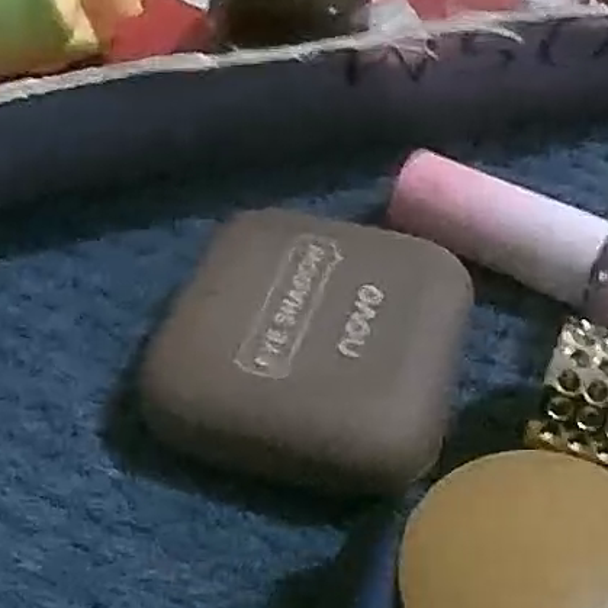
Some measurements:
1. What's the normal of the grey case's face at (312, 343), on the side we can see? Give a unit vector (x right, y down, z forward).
[0.00, -0.64, -0.77]
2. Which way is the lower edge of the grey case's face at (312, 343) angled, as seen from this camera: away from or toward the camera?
toward the camera
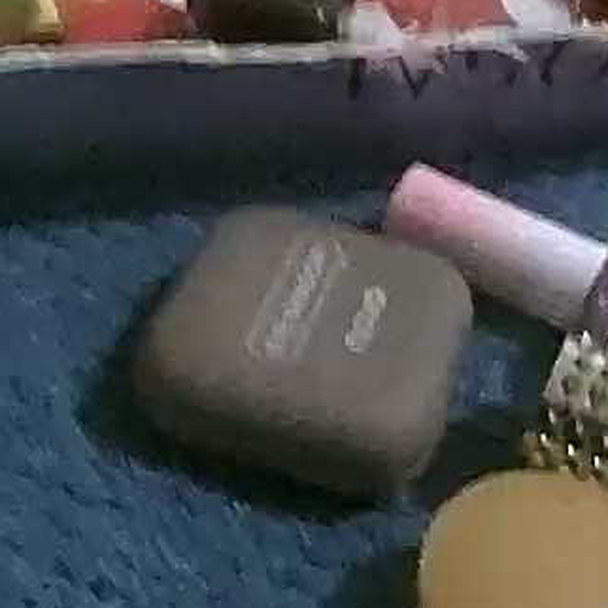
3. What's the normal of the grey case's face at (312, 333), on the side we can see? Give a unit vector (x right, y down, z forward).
[0.15, -0.69, -0.70]
